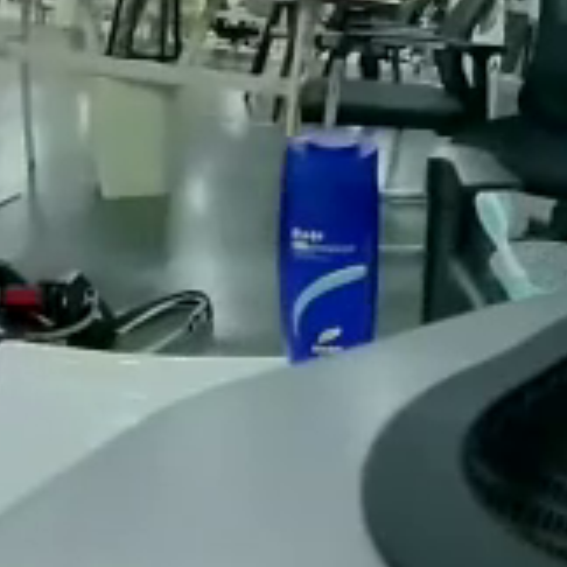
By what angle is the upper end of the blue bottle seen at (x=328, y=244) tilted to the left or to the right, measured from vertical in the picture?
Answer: 0 degrees
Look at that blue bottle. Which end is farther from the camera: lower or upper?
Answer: lower
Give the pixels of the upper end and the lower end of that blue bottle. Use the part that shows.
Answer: (x=332, y=132) and (x=330, y=361)
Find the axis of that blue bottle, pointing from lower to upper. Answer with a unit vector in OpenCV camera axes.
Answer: x=-0.03, y=-0.90, z=-0.43
